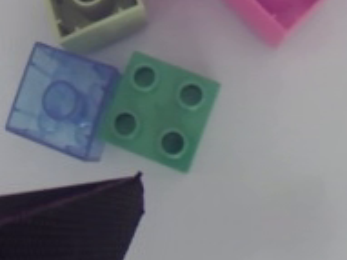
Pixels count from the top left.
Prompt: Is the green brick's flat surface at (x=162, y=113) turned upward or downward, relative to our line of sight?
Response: upward

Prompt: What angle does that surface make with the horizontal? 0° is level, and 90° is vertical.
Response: 3°

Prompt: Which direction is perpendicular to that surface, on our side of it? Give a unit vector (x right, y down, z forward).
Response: x=-0.02, y=-0.12, z=-0.99

